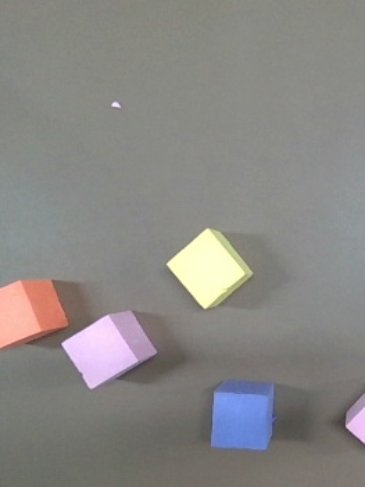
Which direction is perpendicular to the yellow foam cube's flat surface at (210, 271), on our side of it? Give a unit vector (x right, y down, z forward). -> [-0.32, -0.02, -0.95]
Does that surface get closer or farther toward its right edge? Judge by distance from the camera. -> closer
